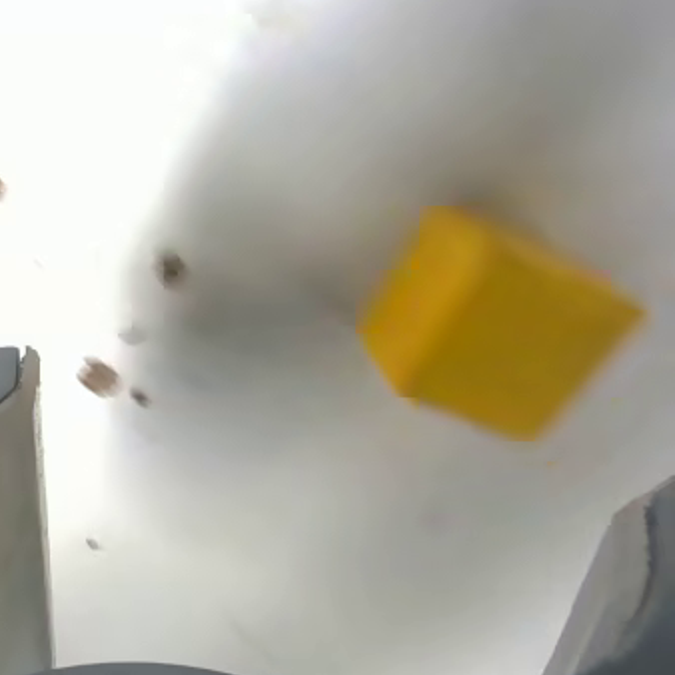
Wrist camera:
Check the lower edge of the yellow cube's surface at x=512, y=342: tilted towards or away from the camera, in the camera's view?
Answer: away from the camera
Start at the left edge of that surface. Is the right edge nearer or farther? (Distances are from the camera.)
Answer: farther
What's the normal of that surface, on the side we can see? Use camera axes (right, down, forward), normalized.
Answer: [0.19, 0.39, -0.90]
